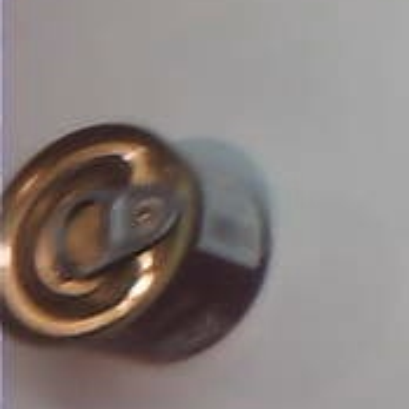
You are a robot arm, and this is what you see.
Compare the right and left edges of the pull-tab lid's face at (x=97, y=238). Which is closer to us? The right edge.
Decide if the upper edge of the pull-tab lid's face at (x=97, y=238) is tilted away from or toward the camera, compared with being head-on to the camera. Away from the camera.
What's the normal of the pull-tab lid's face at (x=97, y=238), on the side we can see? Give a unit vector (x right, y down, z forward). (-0.54, -0.30, -0.79)
